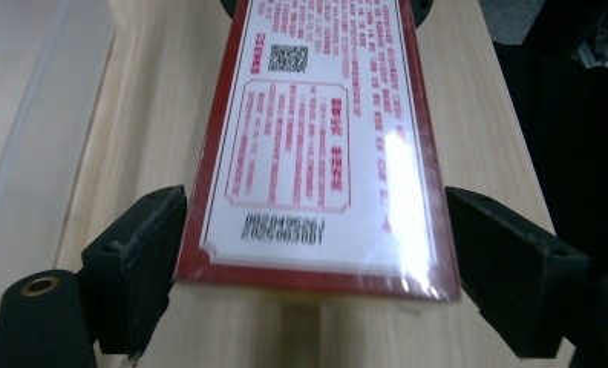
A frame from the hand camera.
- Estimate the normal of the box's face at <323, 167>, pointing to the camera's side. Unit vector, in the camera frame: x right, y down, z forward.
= [0.06, -0.40, -0.91]
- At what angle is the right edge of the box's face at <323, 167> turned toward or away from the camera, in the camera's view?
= Away by 7°
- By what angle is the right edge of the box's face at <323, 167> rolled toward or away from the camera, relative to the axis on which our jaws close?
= 0°
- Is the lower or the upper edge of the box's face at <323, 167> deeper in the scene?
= Upper
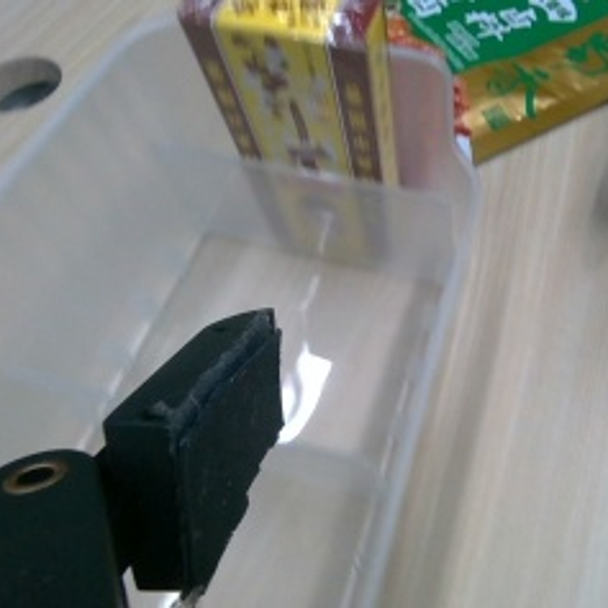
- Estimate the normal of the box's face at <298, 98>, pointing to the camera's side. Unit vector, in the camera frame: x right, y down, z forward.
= [-0.33, 0.86, -0.39]
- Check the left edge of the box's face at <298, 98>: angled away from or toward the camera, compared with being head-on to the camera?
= Away
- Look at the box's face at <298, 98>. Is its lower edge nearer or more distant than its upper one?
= More distant
